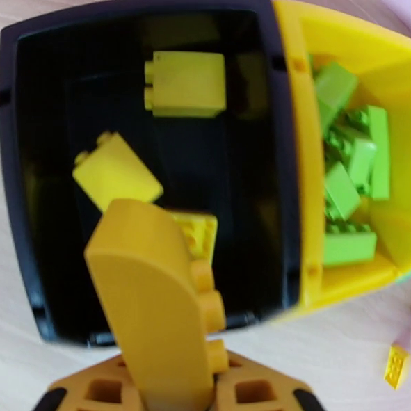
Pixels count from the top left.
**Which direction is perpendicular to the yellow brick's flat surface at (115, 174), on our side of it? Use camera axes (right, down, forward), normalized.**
x=0.23, y=0.17, z=-0.96

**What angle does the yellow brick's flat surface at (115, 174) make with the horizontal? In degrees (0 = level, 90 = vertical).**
2°

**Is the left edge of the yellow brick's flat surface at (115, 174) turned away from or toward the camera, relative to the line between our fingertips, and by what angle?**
7° toward the camera

